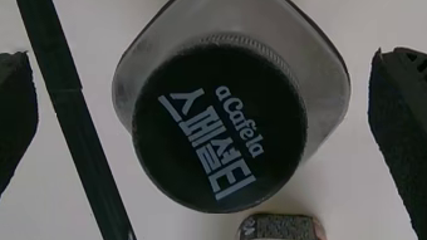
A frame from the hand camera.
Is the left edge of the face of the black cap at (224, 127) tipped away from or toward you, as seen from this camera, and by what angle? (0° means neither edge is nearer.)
away by 5°

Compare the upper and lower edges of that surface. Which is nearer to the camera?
upper

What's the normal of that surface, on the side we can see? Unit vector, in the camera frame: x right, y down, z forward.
[-0.10, 0.23, -0.97]

